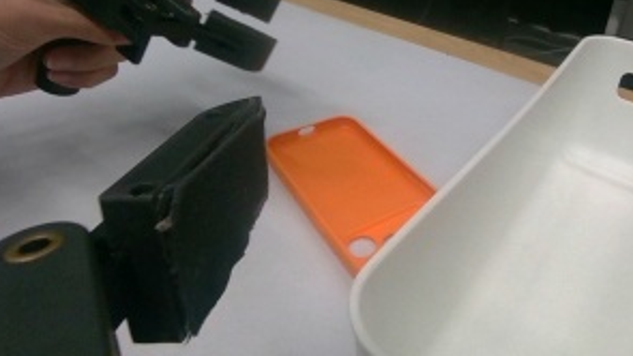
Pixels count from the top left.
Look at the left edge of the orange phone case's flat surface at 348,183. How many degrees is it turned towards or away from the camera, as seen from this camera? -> 1 degree away from the camera.
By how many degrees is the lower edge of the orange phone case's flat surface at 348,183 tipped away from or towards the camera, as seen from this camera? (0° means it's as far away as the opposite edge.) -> 49 degrees towards the camera.
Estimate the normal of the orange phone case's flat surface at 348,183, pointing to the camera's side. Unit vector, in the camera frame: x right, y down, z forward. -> [-0.05, -0.76, -0.64]
